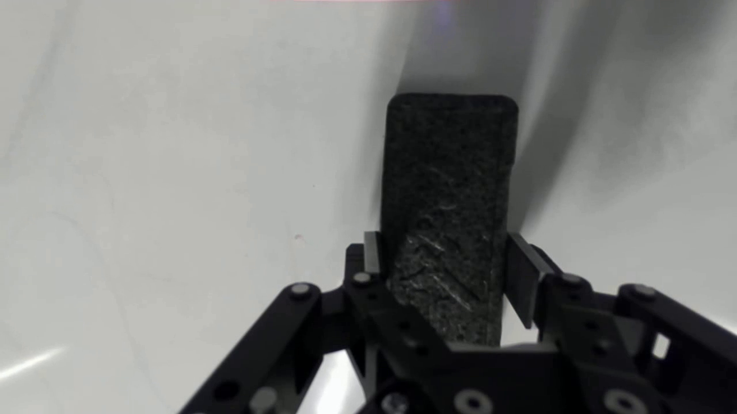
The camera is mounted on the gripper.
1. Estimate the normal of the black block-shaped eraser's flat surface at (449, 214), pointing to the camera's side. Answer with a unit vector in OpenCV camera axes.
[-0.11, 0.12, -0.99]
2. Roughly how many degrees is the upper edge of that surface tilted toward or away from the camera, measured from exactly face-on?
Toward by 8°.
